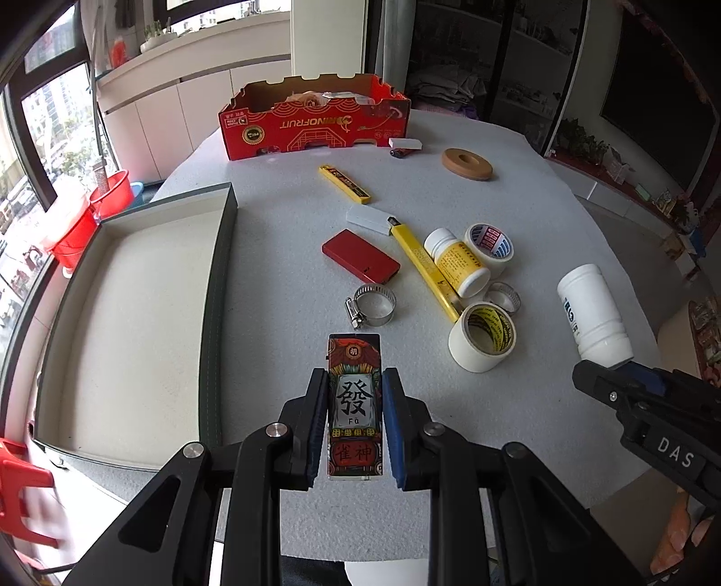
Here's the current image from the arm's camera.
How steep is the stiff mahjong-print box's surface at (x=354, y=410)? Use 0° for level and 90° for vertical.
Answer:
5°
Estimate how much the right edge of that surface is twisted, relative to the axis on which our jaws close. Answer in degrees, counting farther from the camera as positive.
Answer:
2
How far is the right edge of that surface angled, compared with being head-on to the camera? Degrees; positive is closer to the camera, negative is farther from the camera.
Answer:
-3
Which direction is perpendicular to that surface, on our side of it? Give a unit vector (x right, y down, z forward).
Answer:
x=0.06, y=-0.50, z=-0.86
